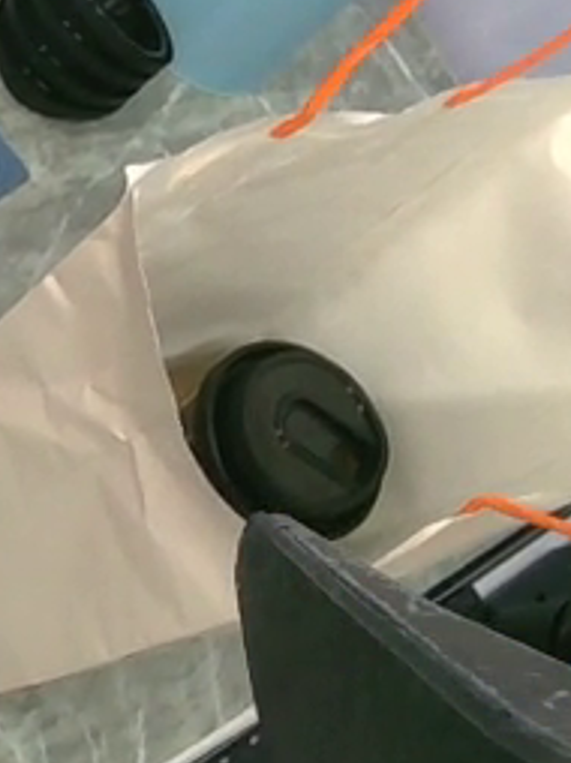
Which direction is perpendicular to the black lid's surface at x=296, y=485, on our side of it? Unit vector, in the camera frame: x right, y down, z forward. (0.57, -0.33, -0.76)
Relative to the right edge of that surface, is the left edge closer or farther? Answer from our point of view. Closer
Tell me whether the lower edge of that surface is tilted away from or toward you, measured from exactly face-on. Toward
